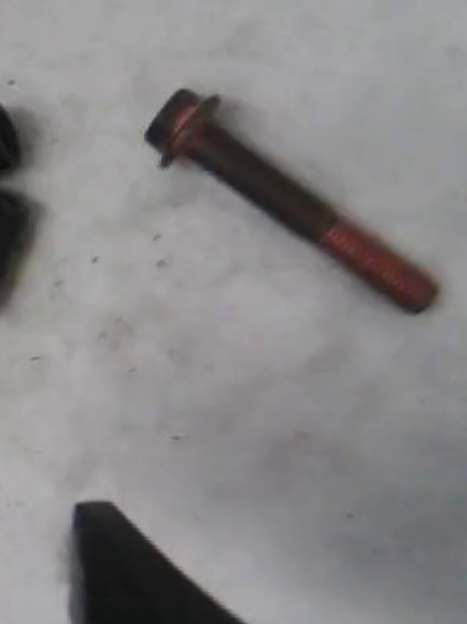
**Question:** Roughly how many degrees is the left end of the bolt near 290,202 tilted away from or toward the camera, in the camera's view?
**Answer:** toward by 7 degrees

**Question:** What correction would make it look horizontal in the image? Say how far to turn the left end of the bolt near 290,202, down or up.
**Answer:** turn it down by 35 degrees

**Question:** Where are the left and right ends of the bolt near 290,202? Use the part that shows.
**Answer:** 160,111 and 431,302

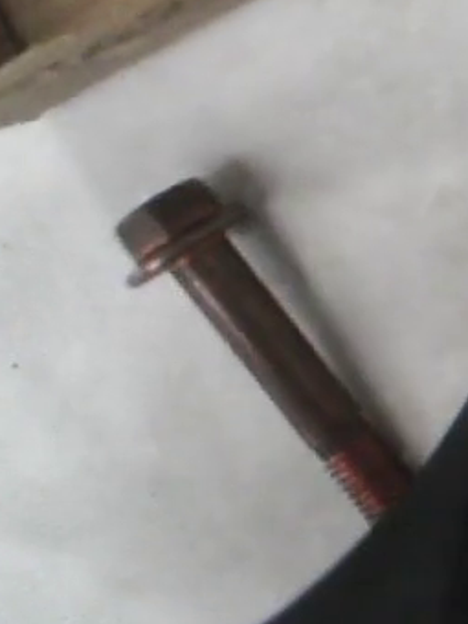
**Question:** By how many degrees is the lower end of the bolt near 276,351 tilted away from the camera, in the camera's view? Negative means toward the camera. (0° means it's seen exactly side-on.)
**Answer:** 7

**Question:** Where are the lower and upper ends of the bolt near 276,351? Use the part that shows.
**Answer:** 394,501 and 152,197

